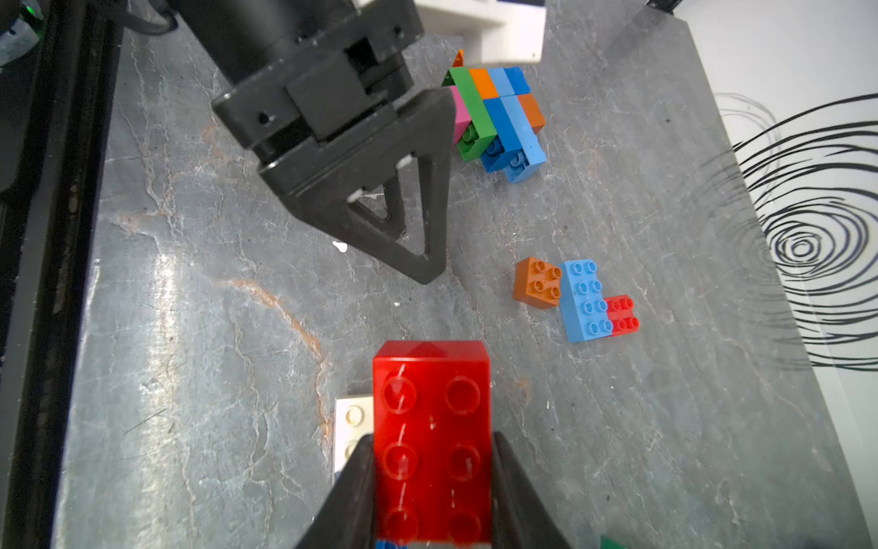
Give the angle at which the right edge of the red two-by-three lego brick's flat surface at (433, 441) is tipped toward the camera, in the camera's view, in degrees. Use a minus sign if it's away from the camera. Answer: 2
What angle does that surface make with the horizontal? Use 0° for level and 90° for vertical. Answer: 25 degrees
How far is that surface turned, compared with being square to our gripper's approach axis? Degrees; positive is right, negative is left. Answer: -3
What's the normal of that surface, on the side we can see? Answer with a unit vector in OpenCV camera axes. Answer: [-0.02, -0.08, -1.00]
